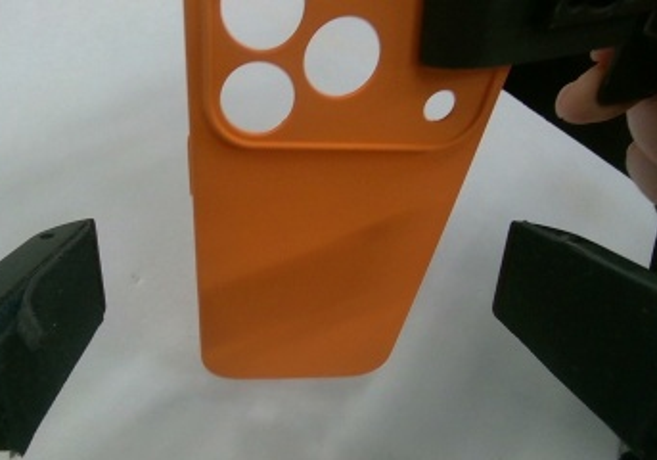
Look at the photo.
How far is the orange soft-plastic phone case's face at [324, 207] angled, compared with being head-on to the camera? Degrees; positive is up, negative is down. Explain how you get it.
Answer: Normal (right, down, forward): x=0.20, y=0.63, z=-0.75
Result: -37
